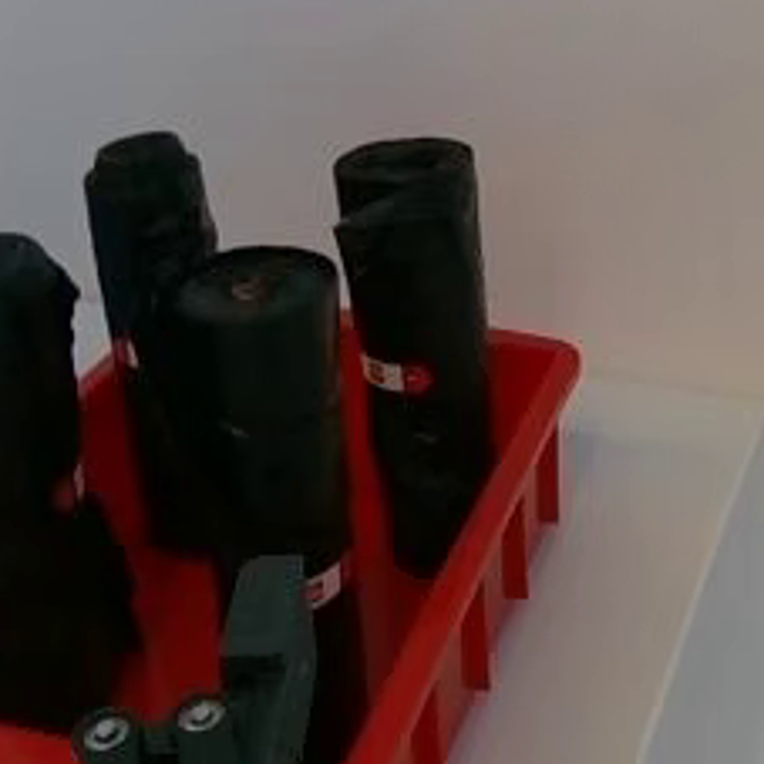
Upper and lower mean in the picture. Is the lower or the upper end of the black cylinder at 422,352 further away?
lower
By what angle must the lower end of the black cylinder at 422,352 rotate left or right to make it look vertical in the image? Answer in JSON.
{"turn": "left", "degrees": 6}
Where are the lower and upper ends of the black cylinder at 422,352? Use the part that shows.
447,572 and 399,140
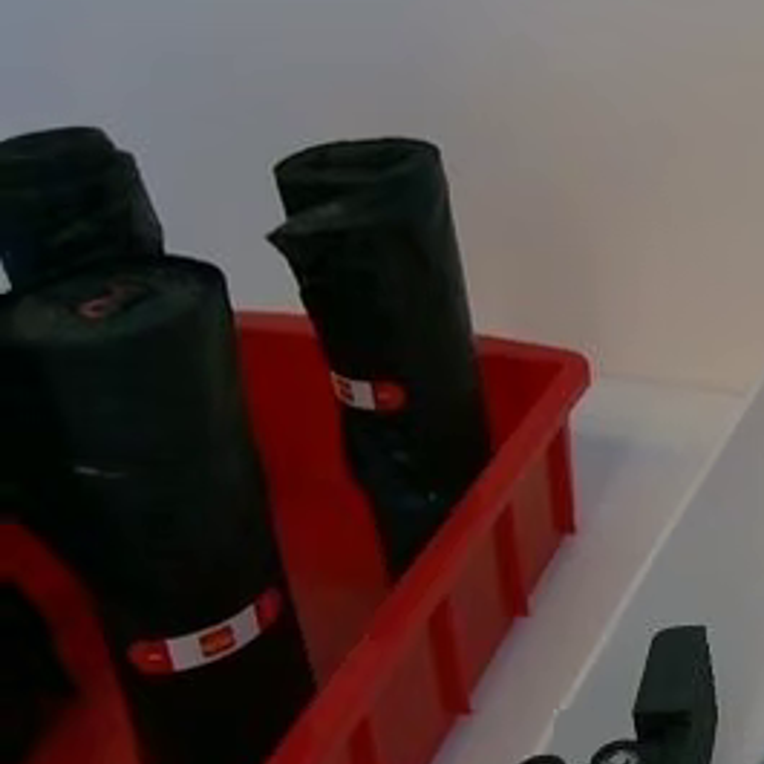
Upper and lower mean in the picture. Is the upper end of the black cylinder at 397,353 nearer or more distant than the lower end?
nearer
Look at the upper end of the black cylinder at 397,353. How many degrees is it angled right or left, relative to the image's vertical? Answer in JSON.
{"direction": "left", "degrees": 10}
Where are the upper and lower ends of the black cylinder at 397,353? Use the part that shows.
359,140 and 435,565
